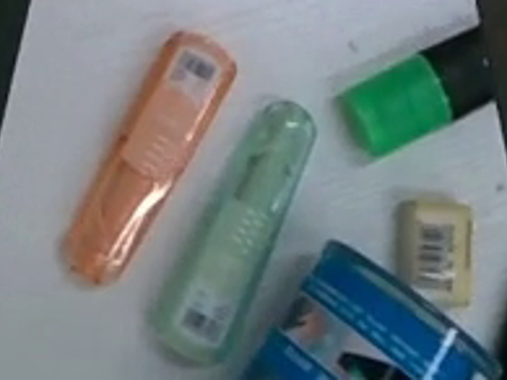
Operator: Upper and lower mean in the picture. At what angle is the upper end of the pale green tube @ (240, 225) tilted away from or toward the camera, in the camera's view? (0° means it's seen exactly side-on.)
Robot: 4 degrees away from the camera
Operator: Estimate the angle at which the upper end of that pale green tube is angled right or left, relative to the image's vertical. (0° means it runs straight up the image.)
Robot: 24 degrees right
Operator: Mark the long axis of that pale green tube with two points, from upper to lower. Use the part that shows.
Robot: (294, 103) and (182, 358)
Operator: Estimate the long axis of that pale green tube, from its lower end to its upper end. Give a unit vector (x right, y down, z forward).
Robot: x=0.42, y=-0.90, z=0.11
